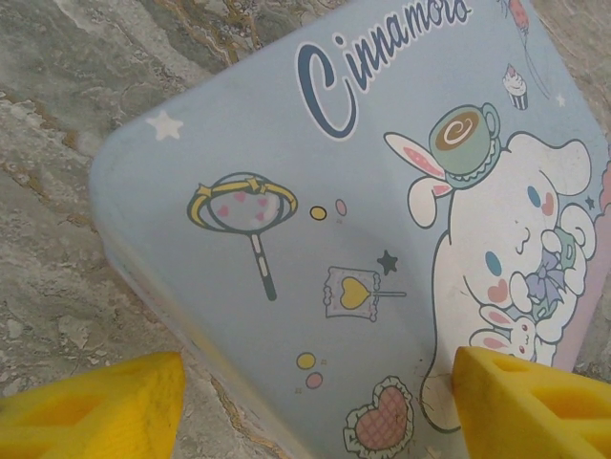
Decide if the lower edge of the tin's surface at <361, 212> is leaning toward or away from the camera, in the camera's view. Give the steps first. Normal (right, down, forward): [0.45, -0.12, -0.89]
Result: toward
